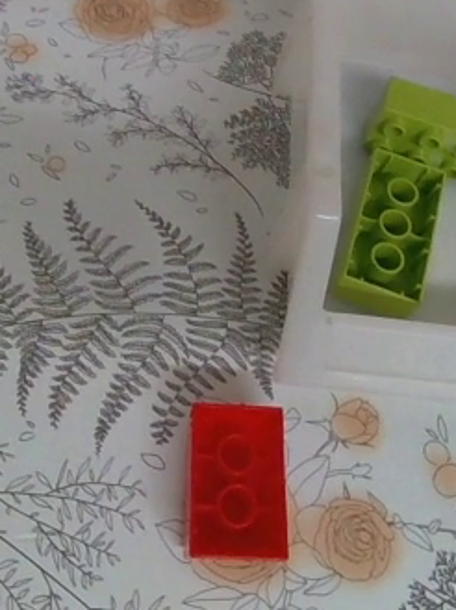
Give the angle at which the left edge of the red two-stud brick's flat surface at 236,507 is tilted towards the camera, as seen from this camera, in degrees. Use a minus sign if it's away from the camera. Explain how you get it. Normal (right, down, forward): x=0.03, y=-0.33, z=-0.94
Result: 3
